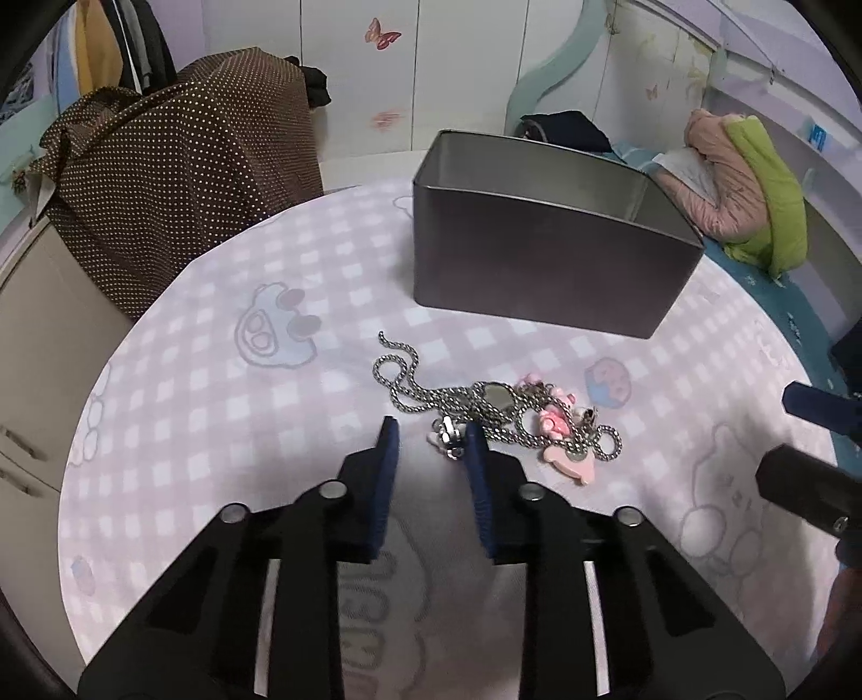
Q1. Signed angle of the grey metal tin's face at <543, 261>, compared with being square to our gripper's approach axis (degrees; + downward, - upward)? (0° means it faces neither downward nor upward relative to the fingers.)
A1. 37

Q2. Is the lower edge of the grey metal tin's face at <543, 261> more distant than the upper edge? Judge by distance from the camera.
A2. yep

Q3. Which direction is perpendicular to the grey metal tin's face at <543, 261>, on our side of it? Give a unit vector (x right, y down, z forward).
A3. x=-0.15, y=0.79, z=-0.60

